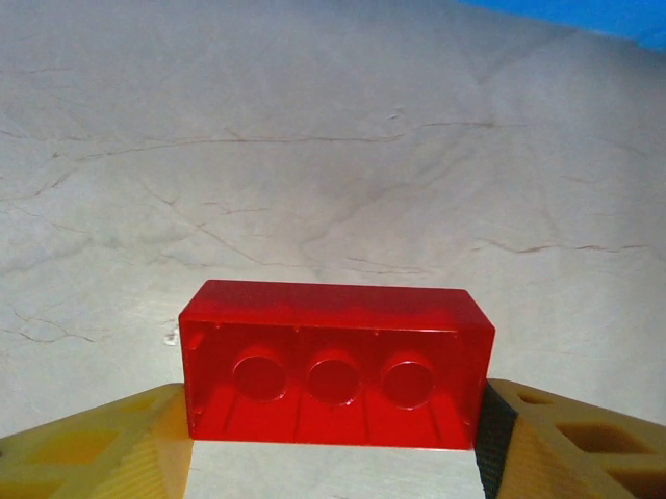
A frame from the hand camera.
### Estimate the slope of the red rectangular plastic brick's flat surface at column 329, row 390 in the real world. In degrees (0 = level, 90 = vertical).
2°

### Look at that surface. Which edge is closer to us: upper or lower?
Upper

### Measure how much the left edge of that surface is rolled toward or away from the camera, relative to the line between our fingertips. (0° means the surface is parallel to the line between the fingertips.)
0°

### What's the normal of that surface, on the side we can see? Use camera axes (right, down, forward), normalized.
x=0.00, y=0.23, z=-0.97

